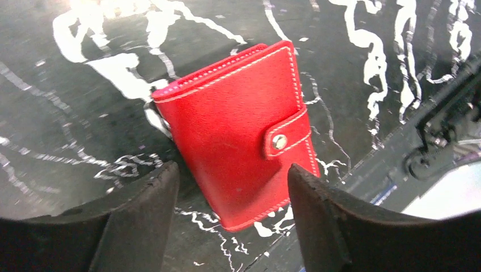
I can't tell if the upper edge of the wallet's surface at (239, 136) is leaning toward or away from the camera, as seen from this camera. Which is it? toward
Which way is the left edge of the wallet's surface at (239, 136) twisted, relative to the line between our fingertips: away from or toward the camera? toward
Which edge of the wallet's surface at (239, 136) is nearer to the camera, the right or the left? left
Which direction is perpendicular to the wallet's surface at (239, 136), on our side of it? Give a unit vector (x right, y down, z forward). x=0.35, y=0.40, z=-0.85
